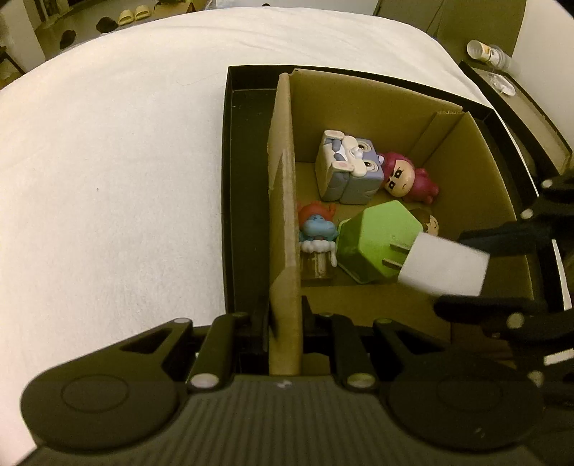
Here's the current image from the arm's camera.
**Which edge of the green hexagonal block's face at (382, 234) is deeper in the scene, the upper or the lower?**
upper

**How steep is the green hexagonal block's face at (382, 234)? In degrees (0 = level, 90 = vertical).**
11 deg

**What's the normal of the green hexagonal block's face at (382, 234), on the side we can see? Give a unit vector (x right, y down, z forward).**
x=0.03, y=-0.22, z=-0.98

